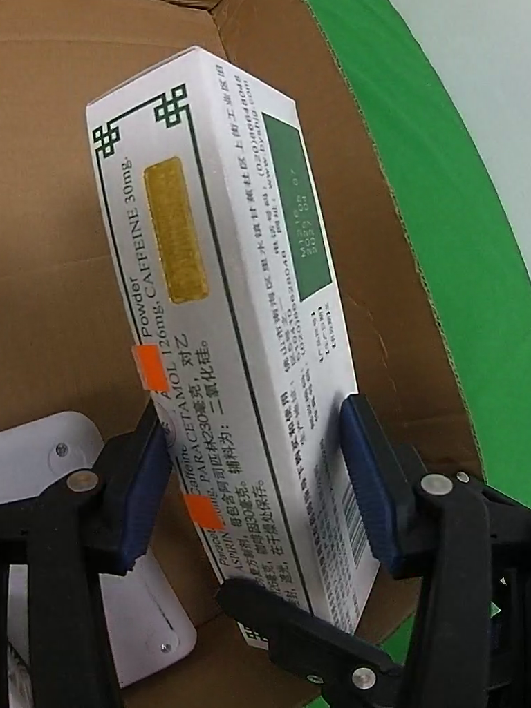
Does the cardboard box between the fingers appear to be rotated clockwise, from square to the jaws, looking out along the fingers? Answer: no
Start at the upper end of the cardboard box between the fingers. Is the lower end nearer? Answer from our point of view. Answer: no
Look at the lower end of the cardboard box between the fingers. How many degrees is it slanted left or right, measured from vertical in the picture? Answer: right by 12 degrees
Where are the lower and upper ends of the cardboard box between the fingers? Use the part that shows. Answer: (309, 642) and (183, 48)
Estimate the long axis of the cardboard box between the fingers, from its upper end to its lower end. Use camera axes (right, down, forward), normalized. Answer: x=0.19, y=0.94, z=0.27
